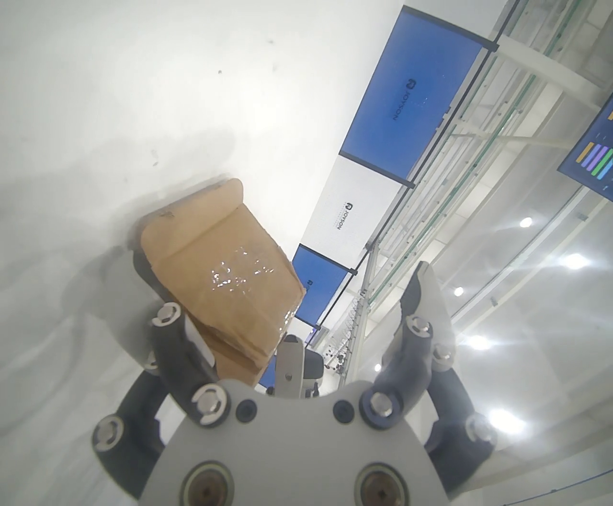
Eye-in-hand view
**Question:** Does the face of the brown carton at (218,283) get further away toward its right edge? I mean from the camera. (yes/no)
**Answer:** Yes.

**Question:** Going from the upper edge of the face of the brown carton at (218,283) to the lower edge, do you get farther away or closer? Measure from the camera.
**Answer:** Closer.

